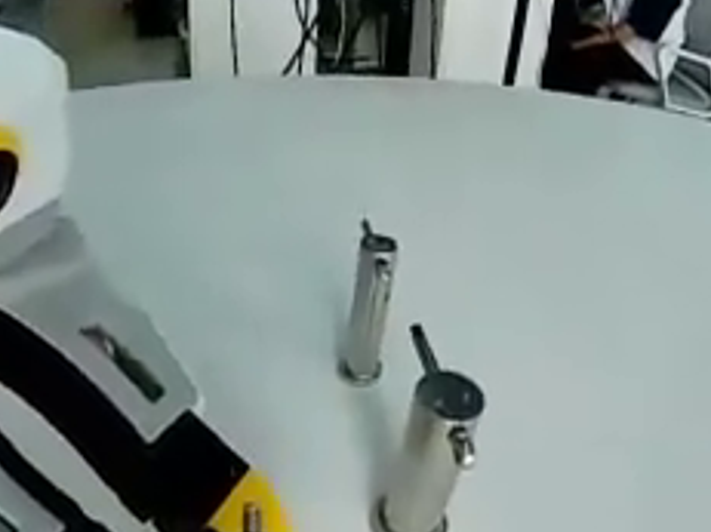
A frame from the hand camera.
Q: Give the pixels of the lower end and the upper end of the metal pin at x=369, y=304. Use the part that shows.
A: x=356, y=384 and x=382, y=225
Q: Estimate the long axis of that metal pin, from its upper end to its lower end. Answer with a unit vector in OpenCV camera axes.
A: x=-0.12, y=0.83, z=0.55
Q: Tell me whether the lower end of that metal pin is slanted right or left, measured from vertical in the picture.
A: Left
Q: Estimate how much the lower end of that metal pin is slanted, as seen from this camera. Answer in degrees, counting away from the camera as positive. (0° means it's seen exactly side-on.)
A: 37
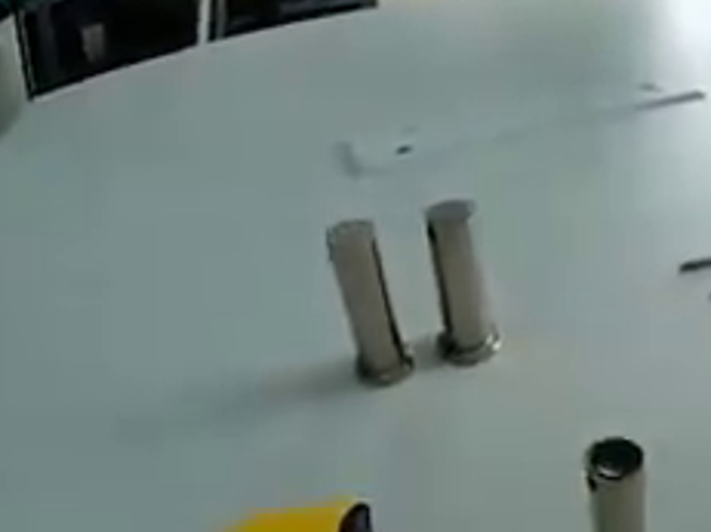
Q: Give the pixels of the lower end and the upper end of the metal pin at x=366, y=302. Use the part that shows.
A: x=389, y=383 and x=347, y=221
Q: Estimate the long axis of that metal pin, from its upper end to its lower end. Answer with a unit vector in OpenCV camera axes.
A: x=0.21, y=0.85, z=0.49
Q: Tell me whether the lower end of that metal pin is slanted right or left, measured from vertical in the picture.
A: Right
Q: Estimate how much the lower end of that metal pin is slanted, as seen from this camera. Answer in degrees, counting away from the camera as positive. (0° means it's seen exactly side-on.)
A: 33
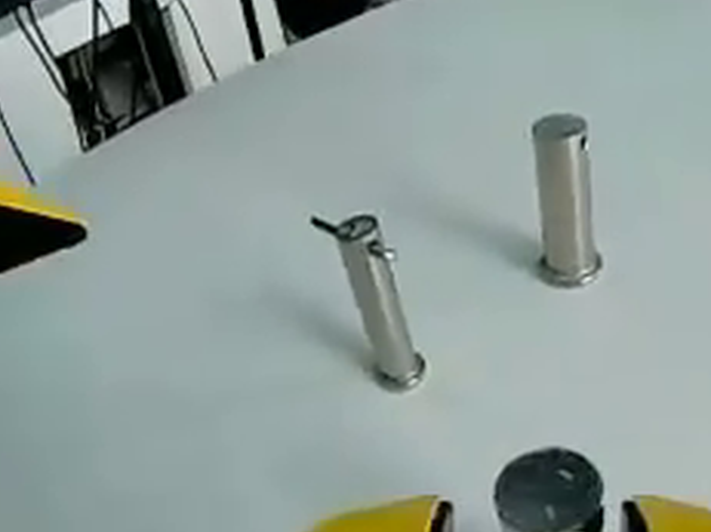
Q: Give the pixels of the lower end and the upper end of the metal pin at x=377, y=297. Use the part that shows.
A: x=404, y=388 and x=351, y=206
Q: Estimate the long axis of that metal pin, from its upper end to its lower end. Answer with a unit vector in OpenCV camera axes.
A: x=0.24, y=0.80, z=0.55
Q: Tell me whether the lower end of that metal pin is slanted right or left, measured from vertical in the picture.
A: Right
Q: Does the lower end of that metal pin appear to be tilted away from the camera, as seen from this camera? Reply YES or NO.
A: YES
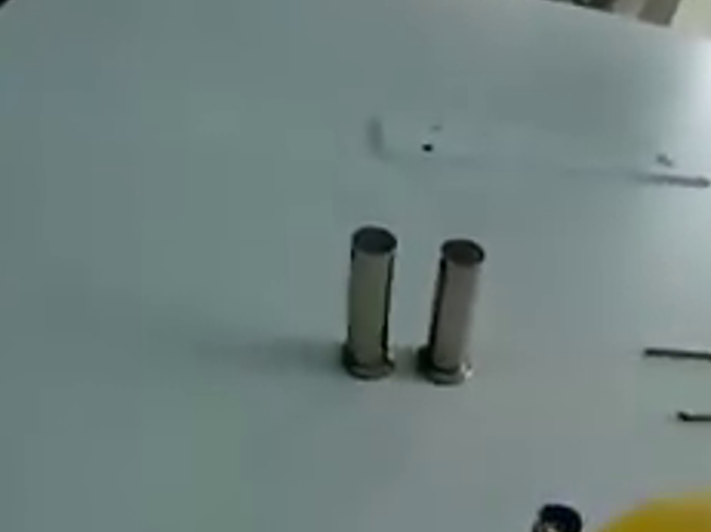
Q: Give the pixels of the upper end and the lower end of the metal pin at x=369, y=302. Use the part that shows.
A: x=376, y=227 and x=366, y=377
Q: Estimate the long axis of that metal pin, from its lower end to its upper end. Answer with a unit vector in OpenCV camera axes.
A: x=0.08, y=-0.82, z=-0.57
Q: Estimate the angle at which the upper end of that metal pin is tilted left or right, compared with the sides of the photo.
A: 4° right
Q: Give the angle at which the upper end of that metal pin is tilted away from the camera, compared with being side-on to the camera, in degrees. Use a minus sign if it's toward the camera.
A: -38
